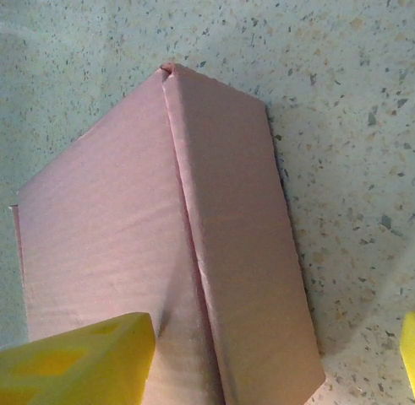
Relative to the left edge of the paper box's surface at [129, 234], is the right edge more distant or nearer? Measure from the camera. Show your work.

Normal (right, down, forward): [-0.75, 0.01, -0.66]
Result: nearer

